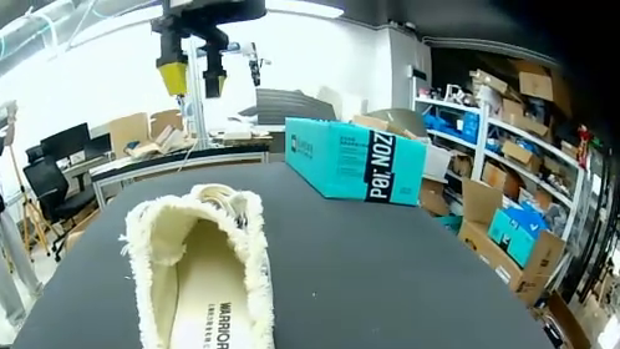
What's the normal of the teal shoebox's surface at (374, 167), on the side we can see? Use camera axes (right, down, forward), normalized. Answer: (0.29, 0.26, -0.92)
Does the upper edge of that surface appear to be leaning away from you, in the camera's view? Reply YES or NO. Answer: NO
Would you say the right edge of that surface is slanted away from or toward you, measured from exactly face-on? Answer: away
